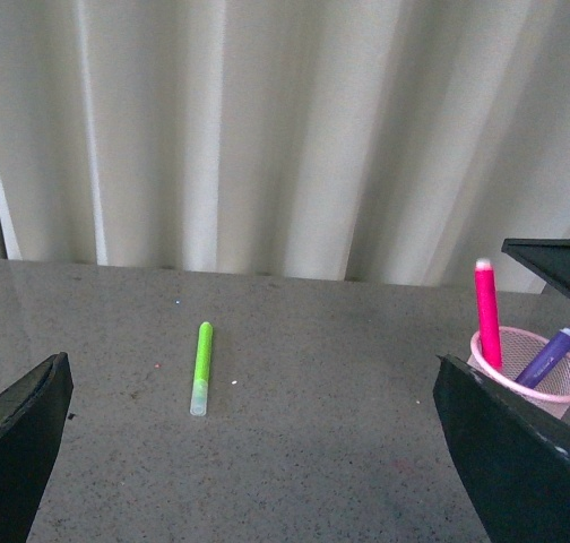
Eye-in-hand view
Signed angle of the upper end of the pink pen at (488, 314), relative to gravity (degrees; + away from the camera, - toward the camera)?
-4
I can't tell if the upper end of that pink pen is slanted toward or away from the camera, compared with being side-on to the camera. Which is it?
Toward.
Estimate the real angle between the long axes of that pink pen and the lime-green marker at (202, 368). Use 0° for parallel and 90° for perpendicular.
78 deg.
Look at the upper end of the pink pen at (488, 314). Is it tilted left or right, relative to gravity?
Left.
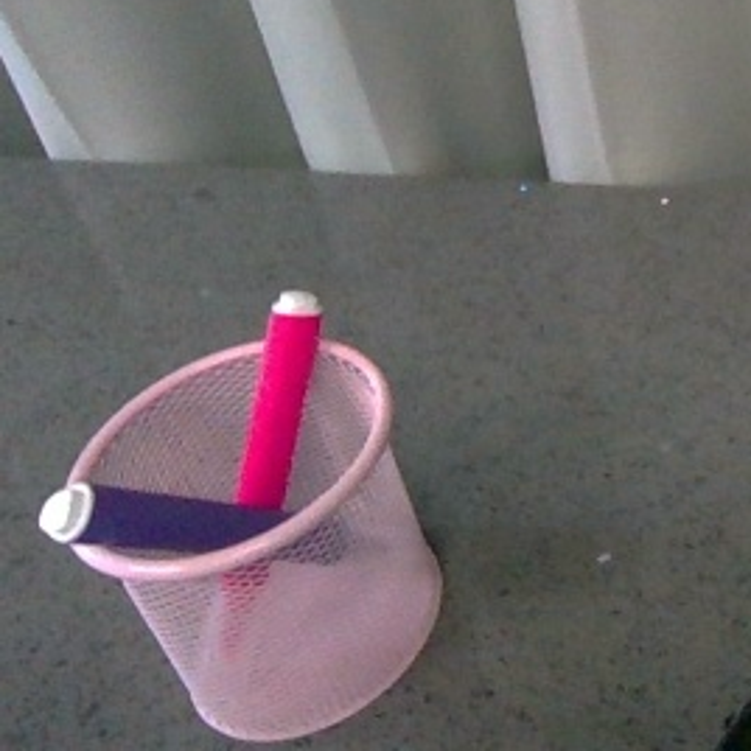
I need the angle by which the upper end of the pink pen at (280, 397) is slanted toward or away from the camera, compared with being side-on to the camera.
15 deg toward.
